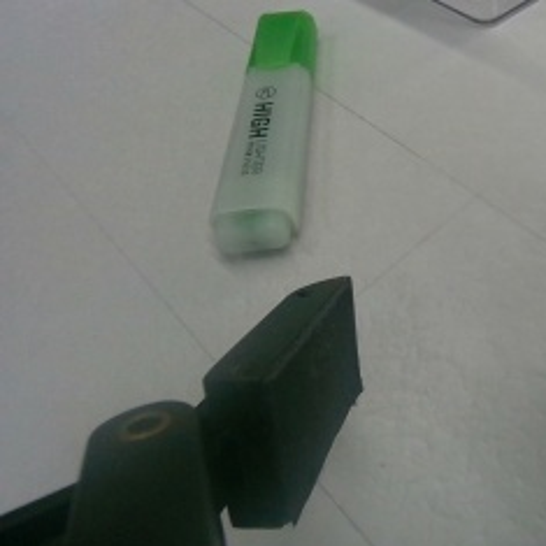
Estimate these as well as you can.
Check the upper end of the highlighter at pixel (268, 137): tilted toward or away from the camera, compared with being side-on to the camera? away
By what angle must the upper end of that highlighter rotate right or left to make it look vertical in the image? turn it 9° left
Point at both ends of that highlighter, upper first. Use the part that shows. (289, 6) and (250, 257)
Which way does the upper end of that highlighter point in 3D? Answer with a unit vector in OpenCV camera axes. (0.09, -0.82, 0.56)
